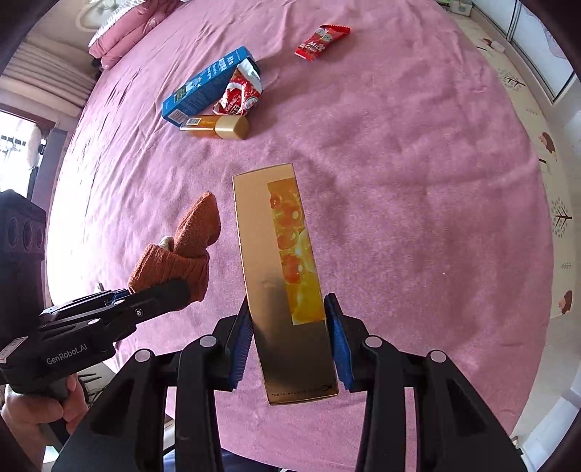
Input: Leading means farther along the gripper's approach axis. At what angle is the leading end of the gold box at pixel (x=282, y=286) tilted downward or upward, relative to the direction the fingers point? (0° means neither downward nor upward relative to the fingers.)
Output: upward by 62°
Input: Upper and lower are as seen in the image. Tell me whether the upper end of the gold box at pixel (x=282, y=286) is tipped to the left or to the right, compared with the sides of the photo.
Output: to the left
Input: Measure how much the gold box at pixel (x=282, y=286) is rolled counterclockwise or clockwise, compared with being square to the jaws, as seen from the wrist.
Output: counterclockwise by 13°
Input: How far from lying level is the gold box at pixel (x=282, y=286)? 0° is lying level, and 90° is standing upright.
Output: 4°
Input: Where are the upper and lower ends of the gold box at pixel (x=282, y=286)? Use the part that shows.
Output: (x=261, y=168) and (x=306, y=402)
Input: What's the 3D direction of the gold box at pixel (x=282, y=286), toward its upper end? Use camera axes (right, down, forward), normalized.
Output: x=-0.19, y=-0.95, z=0.26
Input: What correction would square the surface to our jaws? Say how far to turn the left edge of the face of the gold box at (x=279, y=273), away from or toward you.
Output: turn it toward me by 9°
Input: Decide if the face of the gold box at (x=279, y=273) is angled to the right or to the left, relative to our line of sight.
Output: to the left
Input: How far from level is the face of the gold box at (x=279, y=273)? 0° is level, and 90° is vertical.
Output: 13°
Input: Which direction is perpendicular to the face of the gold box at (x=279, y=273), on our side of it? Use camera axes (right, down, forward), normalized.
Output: x=-0.14, y=-0.25, z=-0.96
